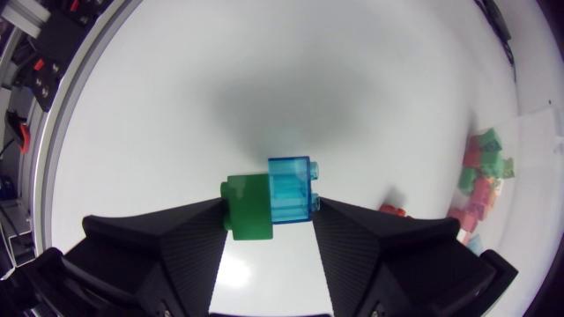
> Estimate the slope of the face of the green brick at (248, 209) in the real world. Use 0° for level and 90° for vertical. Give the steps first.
Normal (right, down, forward): [0.07, -0.03, -1.00]
Up: [0.13, 0.00, -0.99]
Result: 4°.
